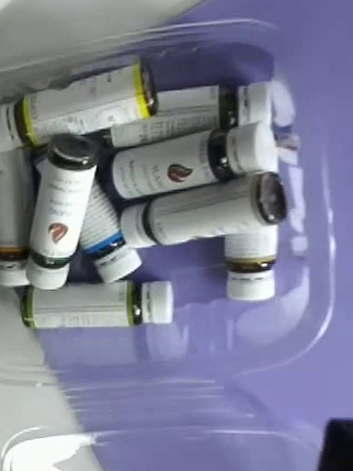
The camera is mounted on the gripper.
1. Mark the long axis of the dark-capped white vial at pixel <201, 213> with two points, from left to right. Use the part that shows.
<122, 229> and <286, 197>
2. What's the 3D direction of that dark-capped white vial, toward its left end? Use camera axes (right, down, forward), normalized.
[-0.85, 0.14, 0.51]
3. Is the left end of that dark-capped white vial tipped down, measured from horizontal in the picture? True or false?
true
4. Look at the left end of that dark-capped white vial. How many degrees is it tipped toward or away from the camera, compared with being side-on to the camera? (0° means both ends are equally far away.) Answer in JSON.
{"direction": "away", "degrees": 29}
